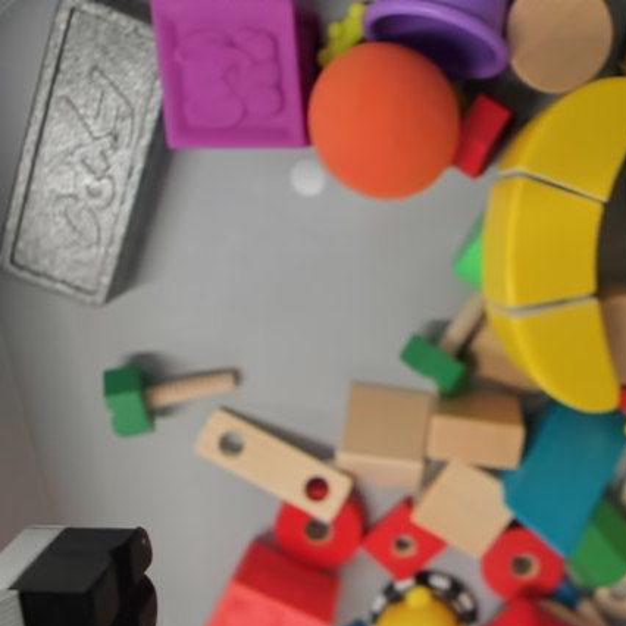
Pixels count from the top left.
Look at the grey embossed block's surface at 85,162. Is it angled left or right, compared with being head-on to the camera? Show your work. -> Normal (right, down, forward): x=-0.21, y=0.28, z=-0.94
Result: left
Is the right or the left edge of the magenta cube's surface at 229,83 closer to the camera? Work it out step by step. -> Normal (right, down, forward): x=-0.16, y=0.23, z=-0.96
Result: right
